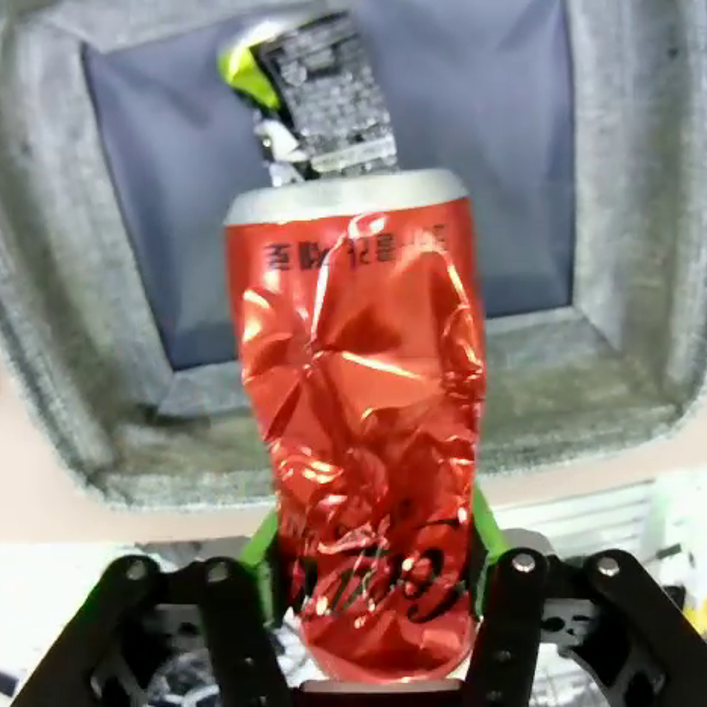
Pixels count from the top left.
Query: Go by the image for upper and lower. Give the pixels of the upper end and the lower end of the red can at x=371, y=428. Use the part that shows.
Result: x=355, y=175 and x=383, y=681
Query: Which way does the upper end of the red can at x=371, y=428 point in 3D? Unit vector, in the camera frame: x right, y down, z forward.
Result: [-0.07, -0.95, -0.29]
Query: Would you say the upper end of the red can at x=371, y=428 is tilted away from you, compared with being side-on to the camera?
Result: No.
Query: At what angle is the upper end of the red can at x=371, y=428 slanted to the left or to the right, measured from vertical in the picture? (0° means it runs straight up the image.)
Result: 3° to the left.
